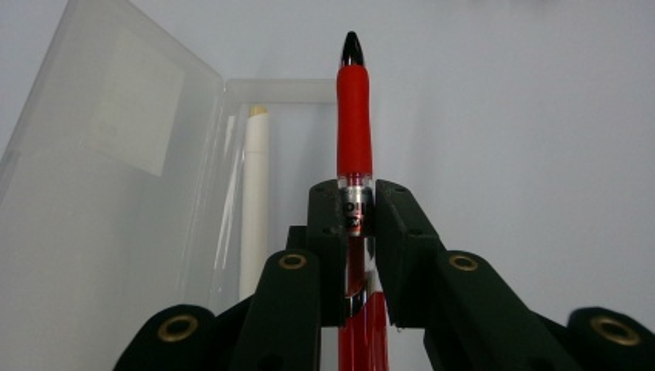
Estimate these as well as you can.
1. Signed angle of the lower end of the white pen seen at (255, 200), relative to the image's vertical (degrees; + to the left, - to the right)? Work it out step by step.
Ends: lower (251, 298); upper (259, 105)
Result: 2
